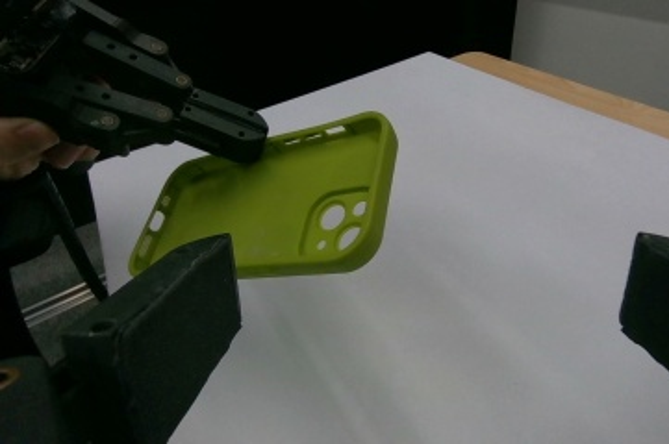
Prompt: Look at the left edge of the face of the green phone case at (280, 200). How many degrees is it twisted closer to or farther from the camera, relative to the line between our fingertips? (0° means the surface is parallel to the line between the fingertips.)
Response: farther by 26°

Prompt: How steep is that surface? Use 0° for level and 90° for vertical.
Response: 27°

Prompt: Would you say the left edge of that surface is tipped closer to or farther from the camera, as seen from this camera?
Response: farther

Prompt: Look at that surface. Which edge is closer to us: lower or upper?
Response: lower

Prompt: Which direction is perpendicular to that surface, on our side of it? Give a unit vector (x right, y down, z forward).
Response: (-0.54, -0.46, -0.71)

